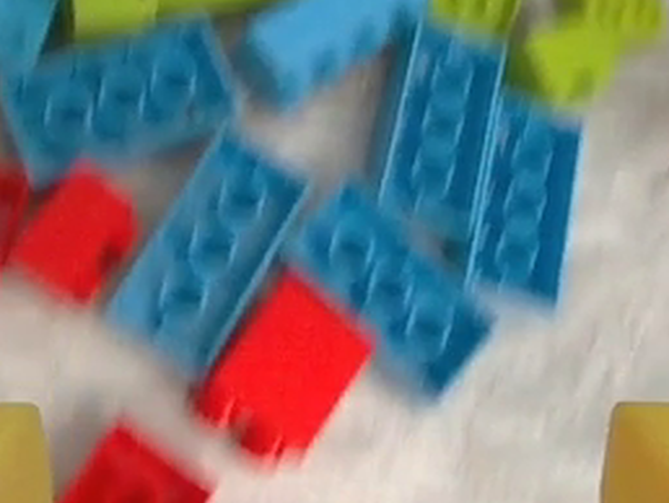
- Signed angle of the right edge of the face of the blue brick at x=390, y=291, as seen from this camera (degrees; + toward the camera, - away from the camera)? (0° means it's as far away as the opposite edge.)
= -19
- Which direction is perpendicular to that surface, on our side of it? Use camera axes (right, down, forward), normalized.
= [0.27, -0.17, -0.95]
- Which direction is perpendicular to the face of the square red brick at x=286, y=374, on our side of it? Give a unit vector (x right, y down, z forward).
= [0.32, -0.19, -0.93]
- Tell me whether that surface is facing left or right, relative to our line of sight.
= right
